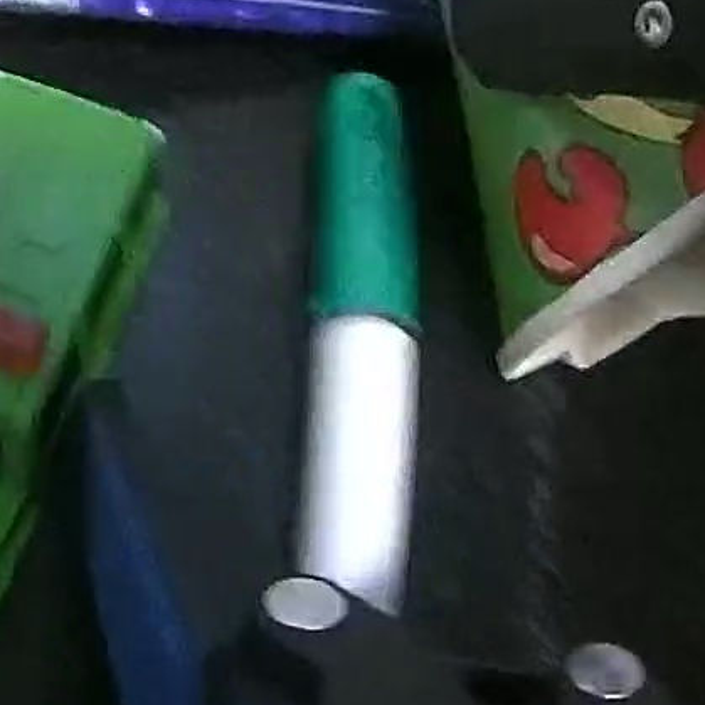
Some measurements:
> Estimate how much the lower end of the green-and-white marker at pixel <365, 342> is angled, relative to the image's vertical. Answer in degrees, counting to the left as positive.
1
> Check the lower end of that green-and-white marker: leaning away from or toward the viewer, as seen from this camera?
Toward
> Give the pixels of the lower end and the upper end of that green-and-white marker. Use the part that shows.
<348, 612> and <360, 71>
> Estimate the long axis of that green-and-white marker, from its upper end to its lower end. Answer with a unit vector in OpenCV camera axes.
x=-0.01, y=0.88, z=-0.47
